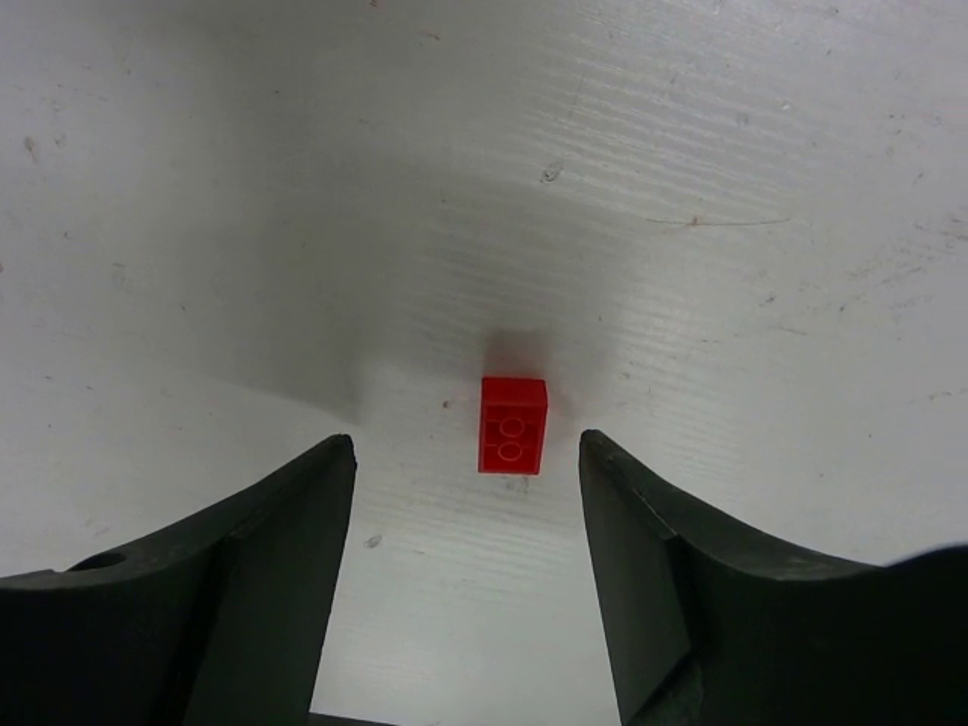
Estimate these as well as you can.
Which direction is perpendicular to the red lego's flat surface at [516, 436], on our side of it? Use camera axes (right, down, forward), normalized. [-0.08, 0.51, -0.86]
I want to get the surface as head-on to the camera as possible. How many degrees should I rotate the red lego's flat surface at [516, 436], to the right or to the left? turn it right by 3°
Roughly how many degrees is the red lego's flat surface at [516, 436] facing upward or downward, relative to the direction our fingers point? up by 19°
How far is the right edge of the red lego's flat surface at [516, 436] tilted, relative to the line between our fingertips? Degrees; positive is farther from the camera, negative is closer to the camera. -4
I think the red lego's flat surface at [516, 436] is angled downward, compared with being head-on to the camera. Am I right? yep
